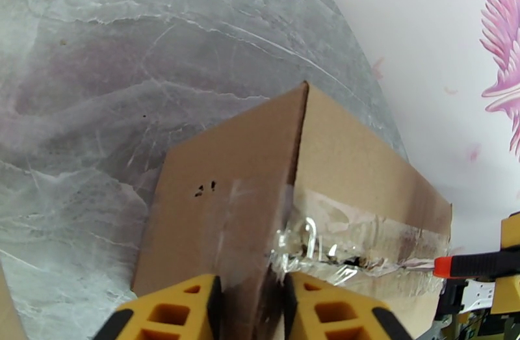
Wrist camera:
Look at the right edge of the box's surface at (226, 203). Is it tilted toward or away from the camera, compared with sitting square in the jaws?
toward
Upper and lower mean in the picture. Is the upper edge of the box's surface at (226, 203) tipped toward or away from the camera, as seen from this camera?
away
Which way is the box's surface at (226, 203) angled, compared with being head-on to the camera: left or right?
left
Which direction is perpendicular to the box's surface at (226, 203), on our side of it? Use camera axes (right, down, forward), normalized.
(-0.77, -0.33, -0.54)
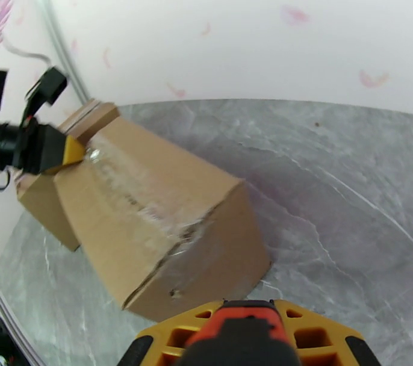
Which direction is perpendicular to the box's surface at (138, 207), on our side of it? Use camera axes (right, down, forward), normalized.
(-0.30, -0.61, -0.73)
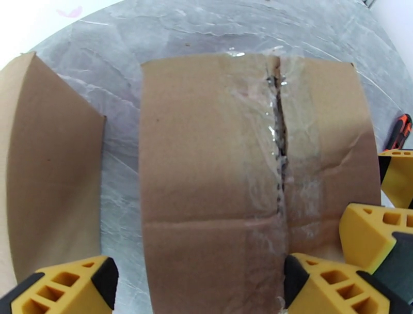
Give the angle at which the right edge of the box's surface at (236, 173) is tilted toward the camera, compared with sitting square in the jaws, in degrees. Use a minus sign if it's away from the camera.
3
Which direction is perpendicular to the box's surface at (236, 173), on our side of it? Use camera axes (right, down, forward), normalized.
(-0.02, -0.15, -0.99)
